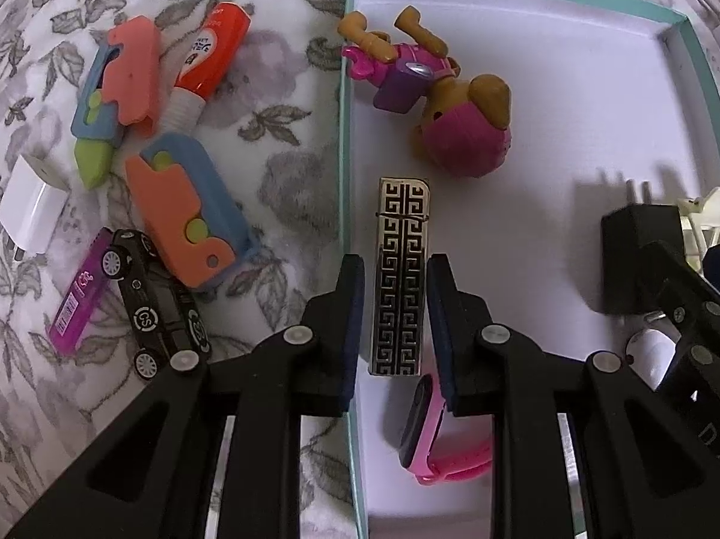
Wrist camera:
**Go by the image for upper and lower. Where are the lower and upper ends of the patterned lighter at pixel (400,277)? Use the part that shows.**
(396,376) and (403,178)

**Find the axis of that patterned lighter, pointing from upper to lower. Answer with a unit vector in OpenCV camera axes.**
x=-0.05, y=1.00, z=0.00

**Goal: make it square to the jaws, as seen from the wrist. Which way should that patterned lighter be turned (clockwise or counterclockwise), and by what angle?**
Turn it 2° counterclockwise

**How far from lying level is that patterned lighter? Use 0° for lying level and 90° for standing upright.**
0°

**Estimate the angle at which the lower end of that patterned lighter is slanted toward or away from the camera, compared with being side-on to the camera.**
1° away from the camera

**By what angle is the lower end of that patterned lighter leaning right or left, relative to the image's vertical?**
2° left

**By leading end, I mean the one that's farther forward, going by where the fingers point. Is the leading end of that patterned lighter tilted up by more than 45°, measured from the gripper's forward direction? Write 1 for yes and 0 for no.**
1

